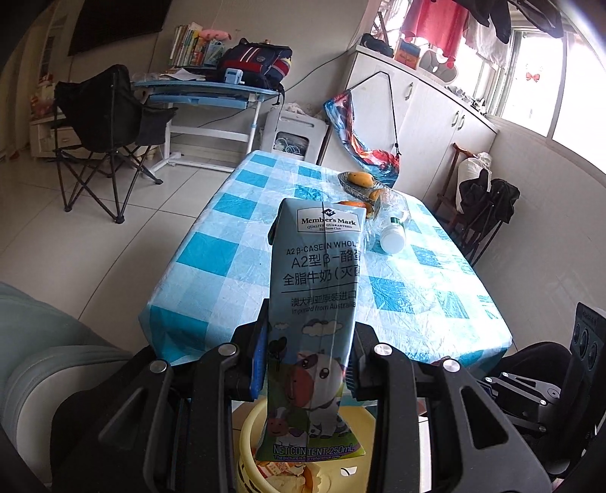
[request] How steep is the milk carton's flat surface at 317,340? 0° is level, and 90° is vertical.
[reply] 47 degrees
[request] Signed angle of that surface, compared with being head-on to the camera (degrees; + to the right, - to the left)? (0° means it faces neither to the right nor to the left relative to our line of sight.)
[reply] -7
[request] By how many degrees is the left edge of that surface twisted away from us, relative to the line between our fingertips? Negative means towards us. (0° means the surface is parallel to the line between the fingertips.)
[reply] 12
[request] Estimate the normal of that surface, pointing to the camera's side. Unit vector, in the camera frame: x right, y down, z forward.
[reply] (-0.19, -0.25, -0.95)
